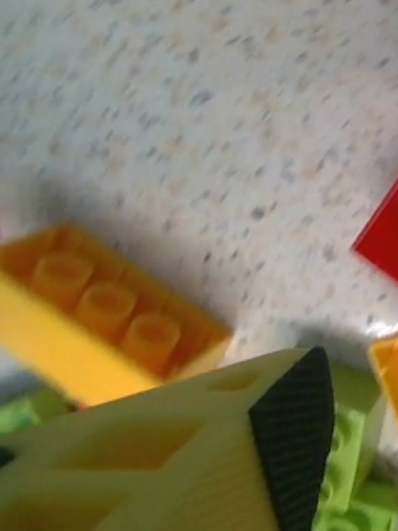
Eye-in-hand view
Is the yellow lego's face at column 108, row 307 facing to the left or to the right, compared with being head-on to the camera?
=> Right.
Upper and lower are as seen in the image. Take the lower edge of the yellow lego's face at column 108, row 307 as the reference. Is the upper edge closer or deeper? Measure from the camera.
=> Deeper.
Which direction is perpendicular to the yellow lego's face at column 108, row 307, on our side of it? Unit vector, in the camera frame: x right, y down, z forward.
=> [0.31, -0.76, -0.57]
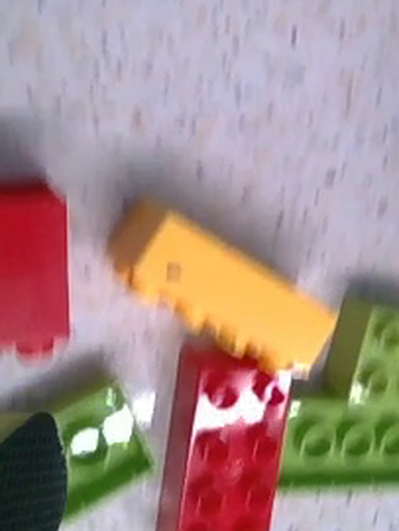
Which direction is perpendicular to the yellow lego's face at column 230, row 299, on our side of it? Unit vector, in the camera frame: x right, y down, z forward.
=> [0.31, 0.24, -0.92]
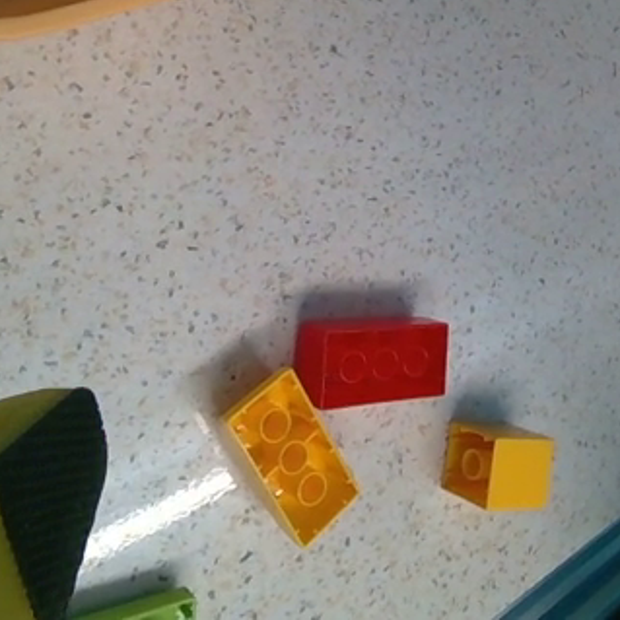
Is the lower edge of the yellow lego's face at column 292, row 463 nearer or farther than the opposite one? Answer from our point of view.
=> Farther.
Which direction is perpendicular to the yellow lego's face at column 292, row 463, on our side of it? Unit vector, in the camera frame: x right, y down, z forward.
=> [0.48, 0.11, -0.87]
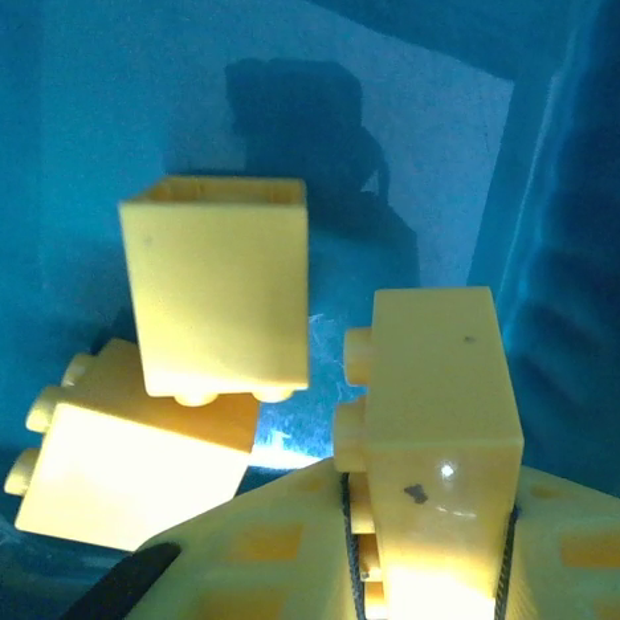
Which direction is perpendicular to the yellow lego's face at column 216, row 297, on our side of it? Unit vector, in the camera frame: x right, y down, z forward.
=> [-0.02, 0.37, -0.93]
